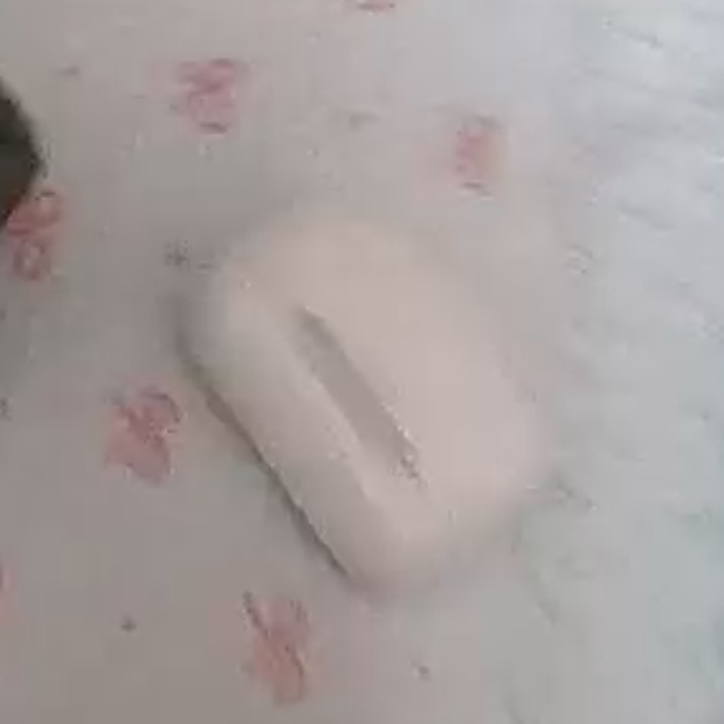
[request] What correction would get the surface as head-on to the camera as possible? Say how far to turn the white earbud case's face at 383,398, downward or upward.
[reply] Turn it downward by 17 degrees
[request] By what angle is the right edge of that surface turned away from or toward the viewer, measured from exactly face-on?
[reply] Away from the viewer by 23 degrees
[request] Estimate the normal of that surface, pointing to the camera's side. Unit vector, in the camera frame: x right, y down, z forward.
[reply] [0.36, -0.29, -0.89]
